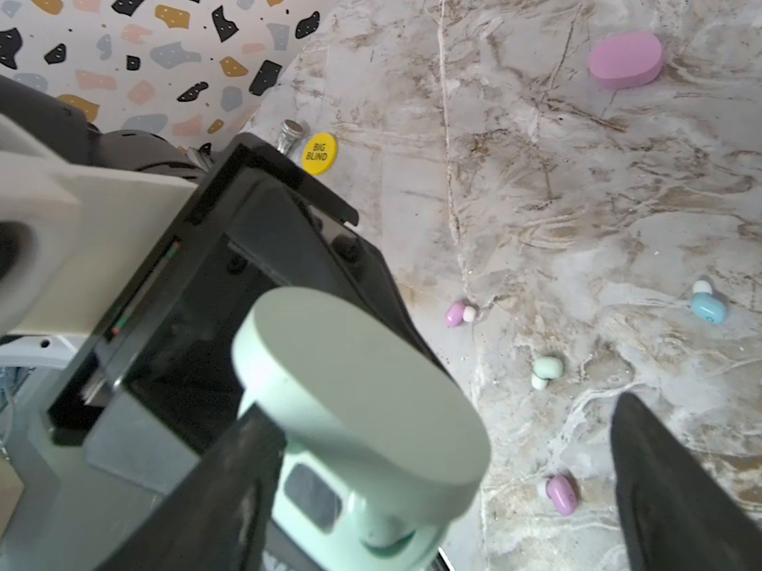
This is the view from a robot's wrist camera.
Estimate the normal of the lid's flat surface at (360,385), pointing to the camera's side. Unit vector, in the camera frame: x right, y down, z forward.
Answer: [0.45, -0.77, -0.45]
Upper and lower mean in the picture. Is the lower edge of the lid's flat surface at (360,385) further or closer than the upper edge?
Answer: closer
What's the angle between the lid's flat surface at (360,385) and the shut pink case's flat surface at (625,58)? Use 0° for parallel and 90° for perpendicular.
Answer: 77 deg
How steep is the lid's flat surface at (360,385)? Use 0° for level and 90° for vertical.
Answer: 76 deg
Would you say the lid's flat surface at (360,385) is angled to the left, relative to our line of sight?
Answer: no
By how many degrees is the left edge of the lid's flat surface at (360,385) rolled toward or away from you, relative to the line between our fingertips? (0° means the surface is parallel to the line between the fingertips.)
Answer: 29 deg toward me
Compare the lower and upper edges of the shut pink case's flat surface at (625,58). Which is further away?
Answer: the upper edge
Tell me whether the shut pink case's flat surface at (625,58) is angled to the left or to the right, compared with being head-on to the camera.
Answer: to the left
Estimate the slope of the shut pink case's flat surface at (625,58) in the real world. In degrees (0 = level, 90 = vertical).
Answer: 1 deg
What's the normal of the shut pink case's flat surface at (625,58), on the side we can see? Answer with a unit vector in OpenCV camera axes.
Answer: [-0.57, -0.16, -0.81]
